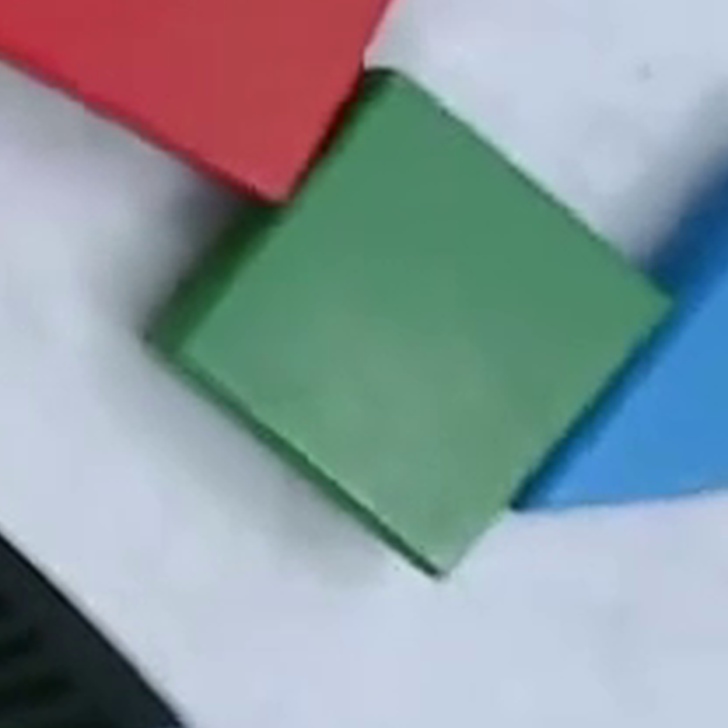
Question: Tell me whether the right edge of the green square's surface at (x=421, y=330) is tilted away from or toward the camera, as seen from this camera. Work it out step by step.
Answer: Normal (right, down, forward): [0.44, 0.20, -0.87]
Result: Away

